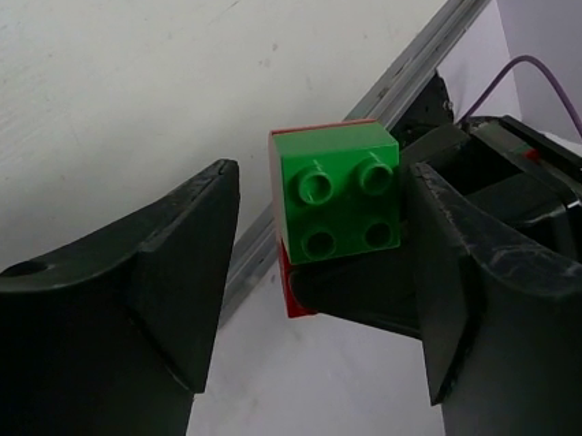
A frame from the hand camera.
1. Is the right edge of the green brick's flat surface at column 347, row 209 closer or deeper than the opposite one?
deeper
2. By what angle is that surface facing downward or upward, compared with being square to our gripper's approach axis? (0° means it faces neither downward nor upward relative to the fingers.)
upward by 34°
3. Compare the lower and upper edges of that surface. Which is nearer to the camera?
the upper edge
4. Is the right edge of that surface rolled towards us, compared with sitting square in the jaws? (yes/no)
no
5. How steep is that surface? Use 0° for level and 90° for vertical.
40°
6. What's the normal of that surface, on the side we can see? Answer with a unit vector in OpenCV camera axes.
(0.11, 0.46, -0.88)
